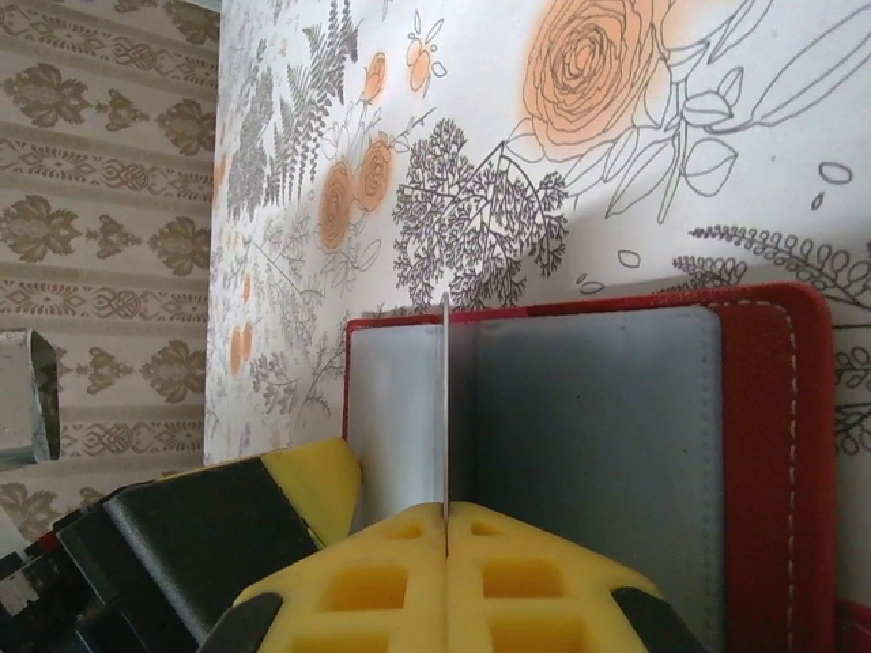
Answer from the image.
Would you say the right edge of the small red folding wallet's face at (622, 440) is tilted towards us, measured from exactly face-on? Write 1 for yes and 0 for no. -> 1
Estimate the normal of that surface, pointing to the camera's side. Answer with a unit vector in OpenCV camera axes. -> (-0.85, -0.07, -0.53)
